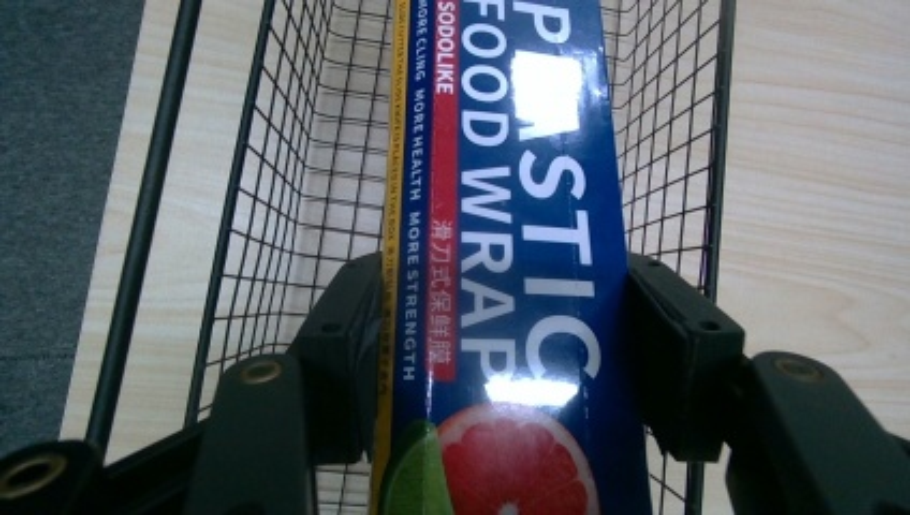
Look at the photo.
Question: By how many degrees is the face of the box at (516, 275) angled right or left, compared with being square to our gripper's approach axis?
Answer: Right by 11 degrees

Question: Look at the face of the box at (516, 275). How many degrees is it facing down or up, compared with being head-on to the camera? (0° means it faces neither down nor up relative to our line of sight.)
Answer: Up by 16 degrees

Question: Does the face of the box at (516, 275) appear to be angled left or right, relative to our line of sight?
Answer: Right

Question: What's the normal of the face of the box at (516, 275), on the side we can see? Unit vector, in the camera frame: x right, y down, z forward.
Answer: (0.16, -0.30, -0.94)

